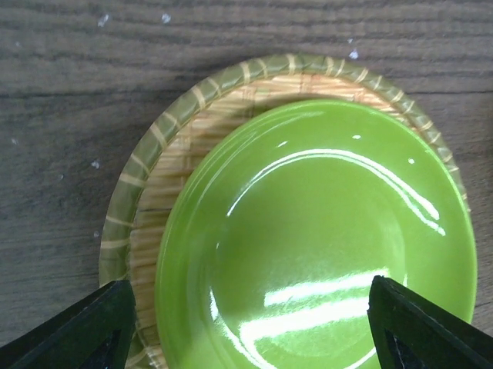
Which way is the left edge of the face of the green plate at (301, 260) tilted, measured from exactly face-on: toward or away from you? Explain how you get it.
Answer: Normal (right, down, forward): [0.27, 0.01, -0.96]
Result: Toward
